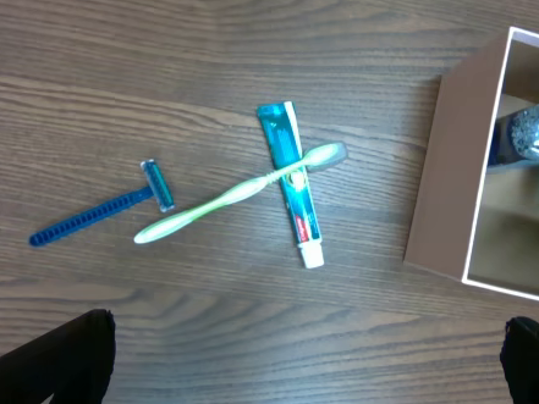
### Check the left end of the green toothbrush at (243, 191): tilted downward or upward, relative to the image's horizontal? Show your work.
Ends: left (134, 241); right (344, 144)
Result: Down

